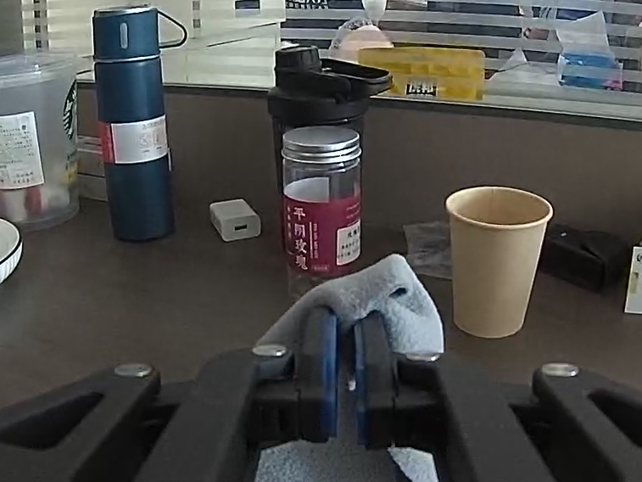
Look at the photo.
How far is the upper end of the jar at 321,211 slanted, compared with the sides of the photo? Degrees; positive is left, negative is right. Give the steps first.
Ends: upper 319,125; lower 323,296
Result: 1
